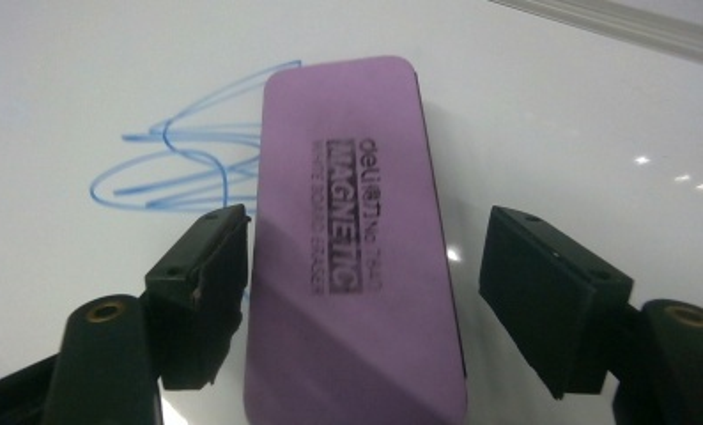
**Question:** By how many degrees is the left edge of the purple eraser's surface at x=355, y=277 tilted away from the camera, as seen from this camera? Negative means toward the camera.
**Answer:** 4

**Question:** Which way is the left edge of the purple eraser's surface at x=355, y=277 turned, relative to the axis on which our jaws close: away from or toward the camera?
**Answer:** away

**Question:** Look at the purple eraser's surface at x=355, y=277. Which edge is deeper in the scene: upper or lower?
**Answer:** upper

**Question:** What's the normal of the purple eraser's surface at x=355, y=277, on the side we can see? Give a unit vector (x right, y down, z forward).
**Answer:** x=-0.08, y=-0.38, z=-0.92

